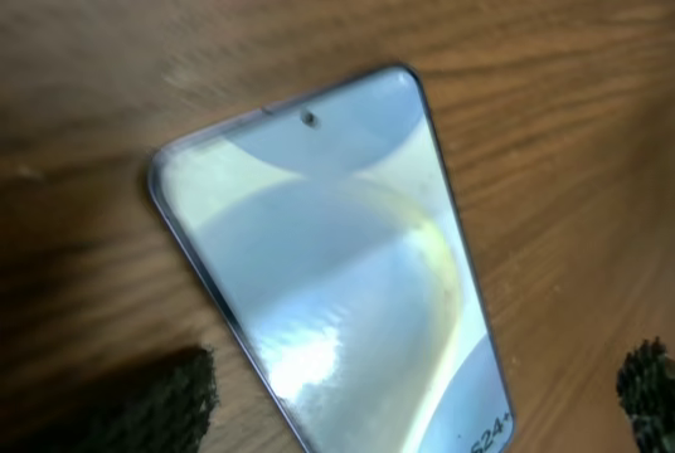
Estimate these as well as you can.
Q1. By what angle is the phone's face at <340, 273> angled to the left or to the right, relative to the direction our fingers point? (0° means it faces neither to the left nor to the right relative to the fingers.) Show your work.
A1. Normal (right, down, forward): [0.49, 0.14, -0.86]
Fingers: [0.15, -0.44, 0.89]
Result: right by 39 deg

